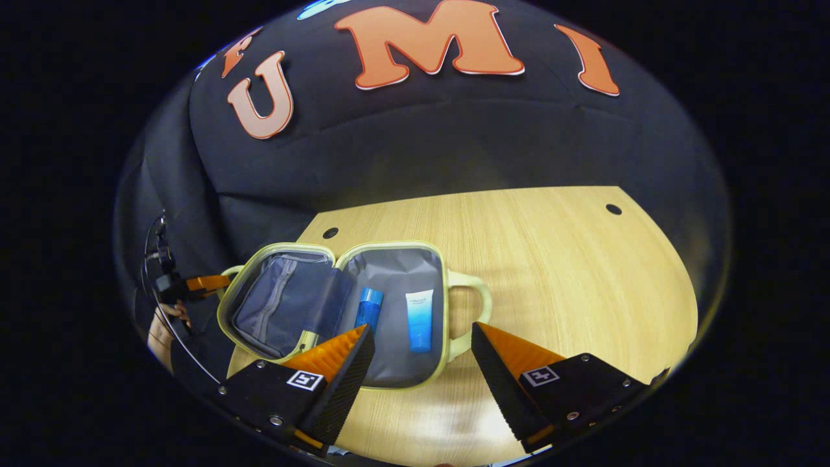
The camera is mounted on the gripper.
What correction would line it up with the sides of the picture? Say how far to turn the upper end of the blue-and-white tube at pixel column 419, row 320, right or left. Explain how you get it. Ends: upper column 420, row 288; lower column 419, row 352
Result: 0 degrees
